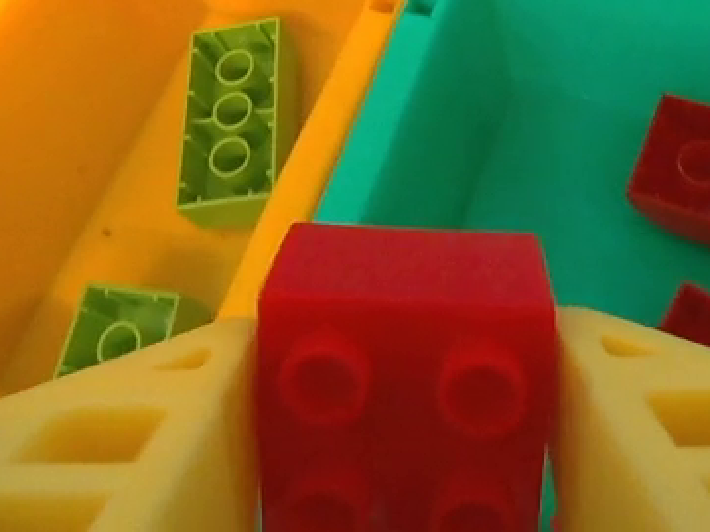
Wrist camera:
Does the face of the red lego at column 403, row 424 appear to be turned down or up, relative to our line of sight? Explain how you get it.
Normal (right, down, forward): x=-0.07, y=0.46, z=-0.88
Result: down
